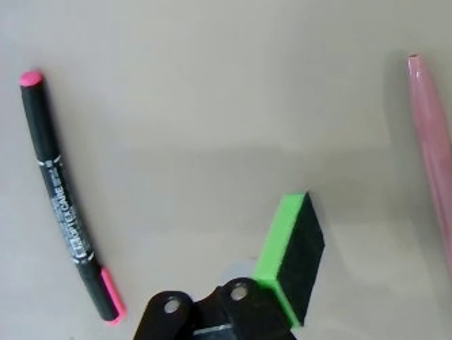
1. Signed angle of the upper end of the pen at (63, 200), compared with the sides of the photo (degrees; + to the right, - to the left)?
-19
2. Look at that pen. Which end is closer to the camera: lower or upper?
upper
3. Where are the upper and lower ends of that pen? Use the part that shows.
(28, 72) and (114, 323)
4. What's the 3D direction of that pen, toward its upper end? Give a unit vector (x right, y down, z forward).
[-0.08, -0.81, -0.59]
